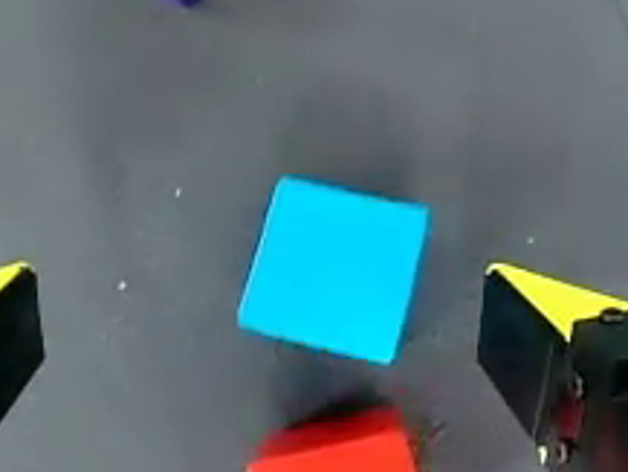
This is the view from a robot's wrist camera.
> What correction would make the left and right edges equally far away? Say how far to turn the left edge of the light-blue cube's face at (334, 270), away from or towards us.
turn it towards us by 3 deg
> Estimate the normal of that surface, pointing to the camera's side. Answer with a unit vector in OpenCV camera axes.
(-0.09, -0.13, -0.99)
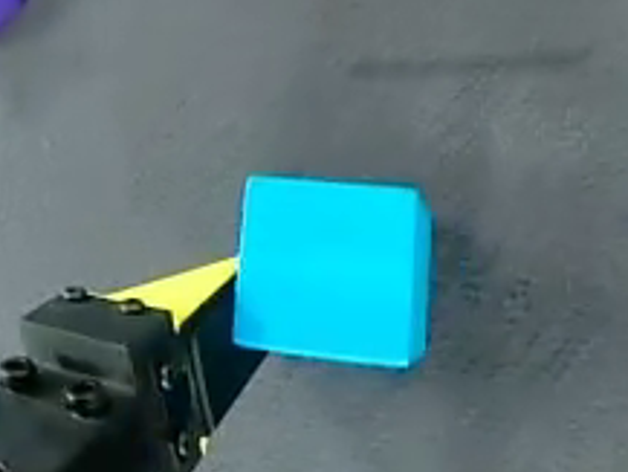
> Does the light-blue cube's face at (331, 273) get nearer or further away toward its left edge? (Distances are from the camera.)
further away
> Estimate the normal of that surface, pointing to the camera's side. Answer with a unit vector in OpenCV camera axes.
(-0.24, -0.10, -0.97)
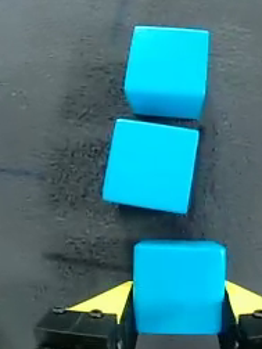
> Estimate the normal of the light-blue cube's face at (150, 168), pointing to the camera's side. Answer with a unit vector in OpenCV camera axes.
(-0.13, -0.12, -0.98)
